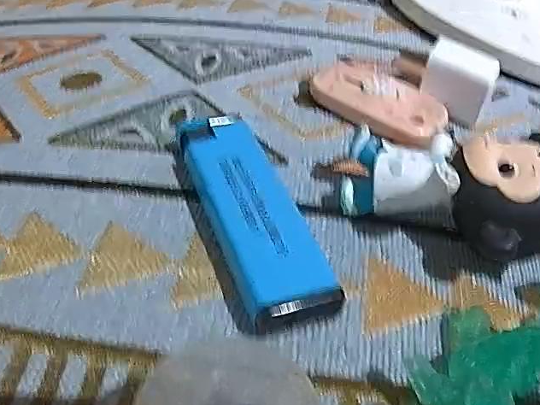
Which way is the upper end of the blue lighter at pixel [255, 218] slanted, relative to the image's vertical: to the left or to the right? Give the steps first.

Ends: upper [201, 112]; lower [307, 325]
Result: Left

